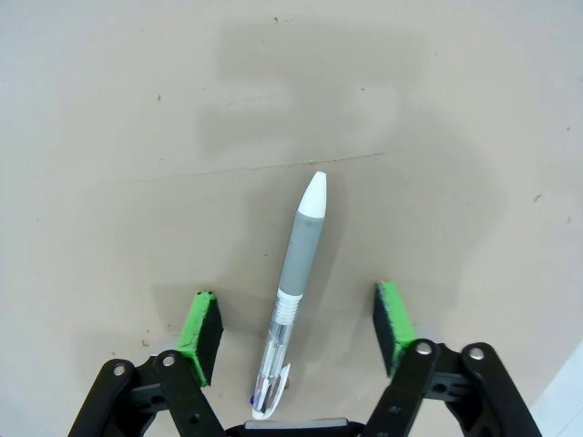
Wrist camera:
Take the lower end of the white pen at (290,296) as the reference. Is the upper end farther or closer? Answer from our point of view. closer
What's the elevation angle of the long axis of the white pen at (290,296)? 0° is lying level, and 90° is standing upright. 2 degrees
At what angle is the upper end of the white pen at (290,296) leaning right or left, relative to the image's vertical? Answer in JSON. {"direction": "right", "degrees": 14}
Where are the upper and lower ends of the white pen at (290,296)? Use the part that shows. (319,171) and (259,420)
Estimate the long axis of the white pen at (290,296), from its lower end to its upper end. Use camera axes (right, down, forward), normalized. (0.20, -0.92, -0.33)
